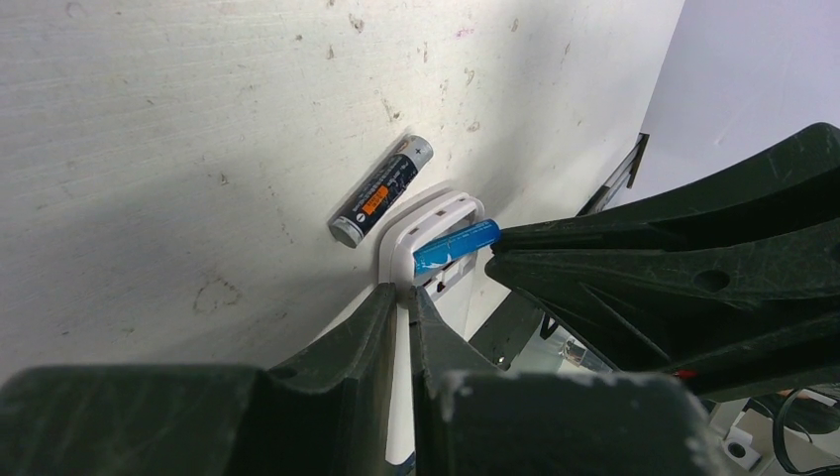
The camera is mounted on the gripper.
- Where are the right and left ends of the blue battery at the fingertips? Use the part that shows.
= (498,227) and (411,264)
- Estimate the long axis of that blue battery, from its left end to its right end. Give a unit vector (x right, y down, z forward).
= (0.79, -0.31, 0.52)
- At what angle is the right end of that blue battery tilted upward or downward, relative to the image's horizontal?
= 23 deg up
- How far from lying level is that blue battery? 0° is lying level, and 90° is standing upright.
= 17 deg
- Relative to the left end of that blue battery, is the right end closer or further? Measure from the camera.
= further
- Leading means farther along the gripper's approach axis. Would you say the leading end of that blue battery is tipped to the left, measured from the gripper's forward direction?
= no
